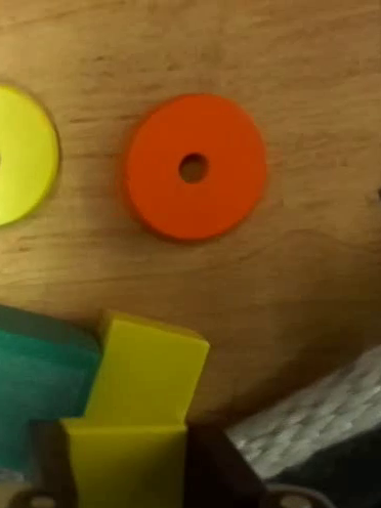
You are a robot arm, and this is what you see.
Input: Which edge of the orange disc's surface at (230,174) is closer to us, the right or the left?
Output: Left
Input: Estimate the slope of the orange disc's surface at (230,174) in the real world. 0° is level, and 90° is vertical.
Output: 1°
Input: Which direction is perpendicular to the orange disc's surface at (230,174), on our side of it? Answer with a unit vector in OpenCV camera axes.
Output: x=0.20, y=0.14, z=-0.97
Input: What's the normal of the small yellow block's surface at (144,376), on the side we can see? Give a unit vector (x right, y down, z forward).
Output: x=0.27, y=0.11, z=-0.96
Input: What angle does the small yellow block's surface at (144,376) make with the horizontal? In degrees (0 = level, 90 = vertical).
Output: 5°
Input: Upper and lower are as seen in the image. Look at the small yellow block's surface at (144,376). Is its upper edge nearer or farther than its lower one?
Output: Nearer
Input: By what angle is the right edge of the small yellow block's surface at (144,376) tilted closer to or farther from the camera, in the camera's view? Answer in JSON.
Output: {"direction": "farther", "degrees": 13}
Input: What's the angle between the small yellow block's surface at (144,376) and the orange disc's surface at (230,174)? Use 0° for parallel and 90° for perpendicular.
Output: 4°
